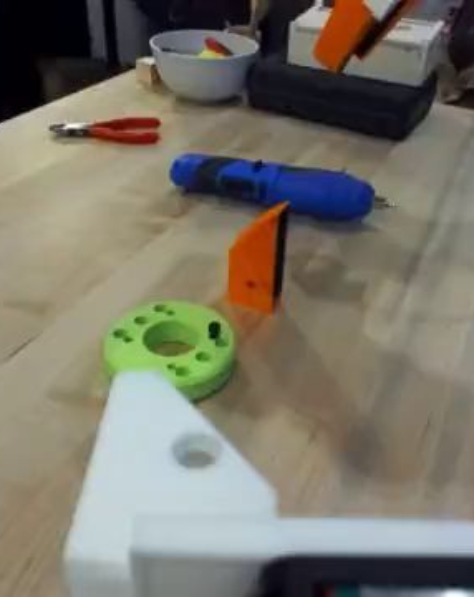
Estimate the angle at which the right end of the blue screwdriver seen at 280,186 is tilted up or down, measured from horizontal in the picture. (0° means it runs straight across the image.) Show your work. Ends: right 389,207; left 171,166
Result: 11 degrees down
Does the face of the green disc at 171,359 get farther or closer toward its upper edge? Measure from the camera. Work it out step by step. Normal (right, down, forward): [0.03, -0.81, -0.59]
Result: farther
